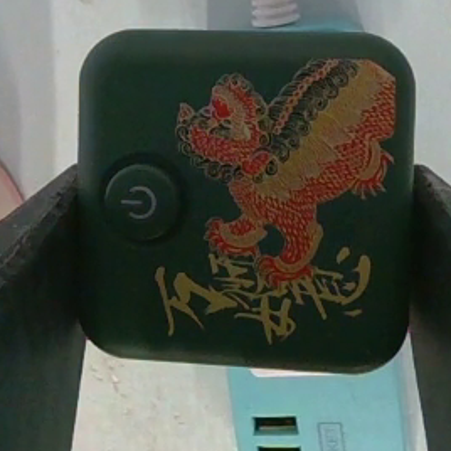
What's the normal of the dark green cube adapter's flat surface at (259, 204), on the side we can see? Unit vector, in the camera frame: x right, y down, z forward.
(-0.15, 0.20, -0.97)
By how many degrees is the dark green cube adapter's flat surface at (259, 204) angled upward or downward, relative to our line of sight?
10° down
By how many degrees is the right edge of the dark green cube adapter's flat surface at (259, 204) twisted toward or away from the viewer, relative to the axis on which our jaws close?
6° toward
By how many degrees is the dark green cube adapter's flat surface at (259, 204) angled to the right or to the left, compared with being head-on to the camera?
6° left
